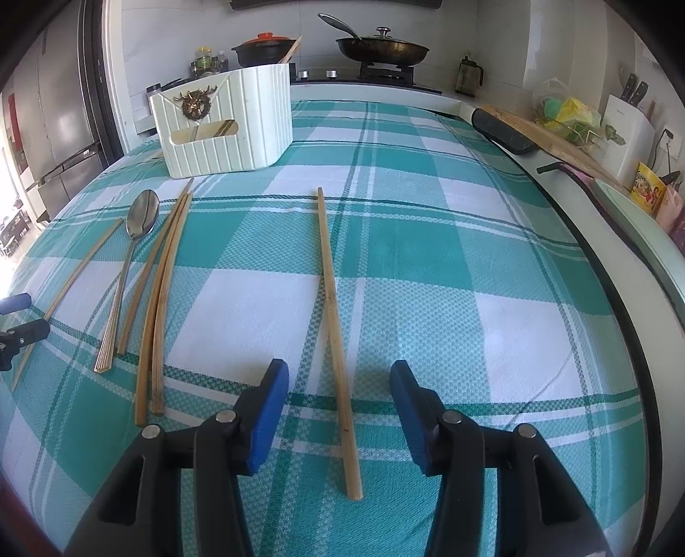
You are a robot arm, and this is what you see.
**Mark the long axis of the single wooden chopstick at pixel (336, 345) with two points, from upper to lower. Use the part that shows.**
(319, 187) and (355, 500)

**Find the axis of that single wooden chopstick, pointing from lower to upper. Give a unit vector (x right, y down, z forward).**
[-0.12, -0.73, 0.68]

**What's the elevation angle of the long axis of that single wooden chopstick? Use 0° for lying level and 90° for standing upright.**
1 degree.

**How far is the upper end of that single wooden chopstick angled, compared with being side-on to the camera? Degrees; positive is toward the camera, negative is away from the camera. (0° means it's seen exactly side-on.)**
-43

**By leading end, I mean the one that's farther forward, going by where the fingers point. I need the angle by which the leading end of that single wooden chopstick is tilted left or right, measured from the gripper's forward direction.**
Left by 7 degrees.

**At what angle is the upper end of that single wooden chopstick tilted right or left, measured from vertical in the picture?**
Left by 7 degrees.

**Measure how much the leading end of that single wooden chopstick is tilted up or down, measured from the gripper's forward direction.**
Up by 36 degrees.

